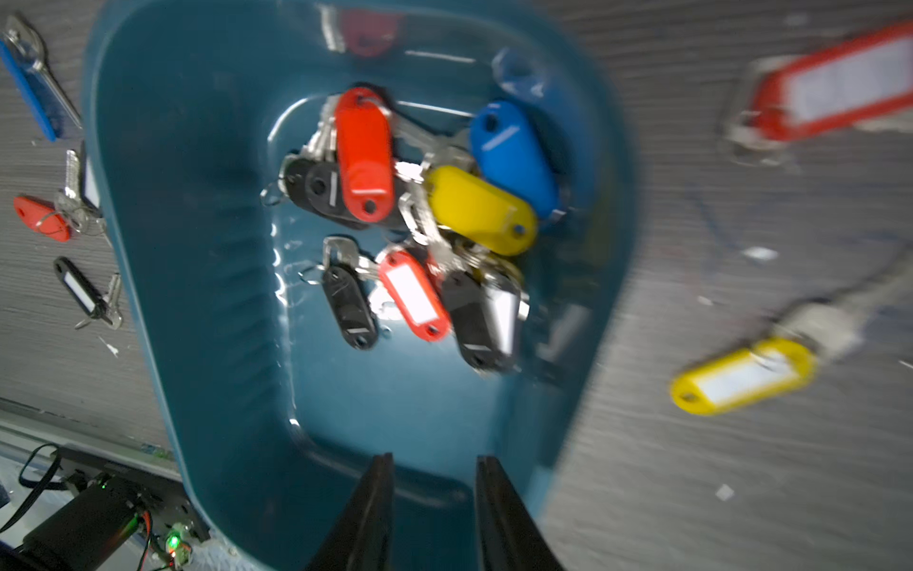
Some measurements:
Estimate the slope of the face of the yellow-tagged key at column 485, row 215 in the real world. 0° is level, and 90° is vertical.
4 deg

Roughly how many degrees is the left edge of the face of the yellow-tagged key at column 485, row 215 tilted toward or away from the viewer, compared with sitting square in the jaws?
14 deg away

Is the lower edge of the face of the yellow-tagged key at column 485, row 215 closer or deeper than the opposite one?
deeper

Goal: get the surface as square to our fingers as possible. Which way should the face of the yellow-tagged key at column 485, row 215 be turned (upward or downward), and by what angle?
0 deg

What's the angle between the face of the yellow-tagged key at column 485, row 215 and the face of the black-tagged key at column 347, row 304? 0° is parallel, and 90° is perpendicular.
5 deg

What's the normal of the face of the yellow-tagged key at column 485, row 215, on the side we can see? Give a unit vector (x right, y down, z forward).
(-0.21, 0.43, -0.88)

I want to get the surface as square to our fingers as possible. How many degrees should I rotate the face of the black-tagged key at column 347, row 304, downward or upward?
turn it 1 deg down

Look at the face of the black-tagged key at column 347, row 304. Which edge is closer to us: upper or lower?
upper

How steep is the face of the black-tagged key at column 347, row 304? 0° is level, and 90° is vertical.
8 deg

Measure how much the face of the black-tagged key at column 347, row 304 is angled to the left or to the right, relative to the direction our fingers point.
8 deg left

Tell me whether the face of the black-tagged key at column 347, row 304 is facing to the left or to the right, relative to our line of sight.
left

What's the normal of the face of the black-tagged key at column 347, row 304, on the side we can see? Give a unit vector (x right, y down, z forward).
(-0.12, 0.42, -0.90)

